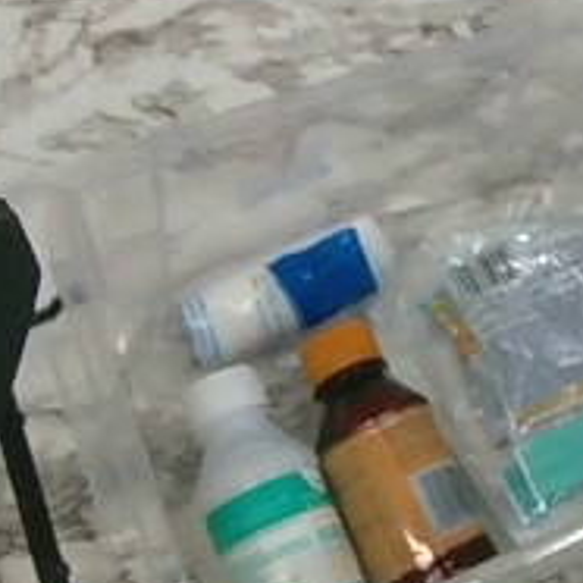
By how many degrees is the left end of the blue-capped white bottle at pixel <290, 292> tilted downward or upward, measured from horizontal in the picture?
23° down
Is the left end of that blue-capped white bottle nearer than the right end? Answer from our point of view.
yep
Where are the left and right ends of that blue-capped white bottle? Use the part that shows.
<186, 335> and <391, 249>
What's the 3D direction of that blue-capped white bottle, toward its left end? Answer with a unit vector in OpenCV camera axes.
[-0.91, 0.37, -0.17]
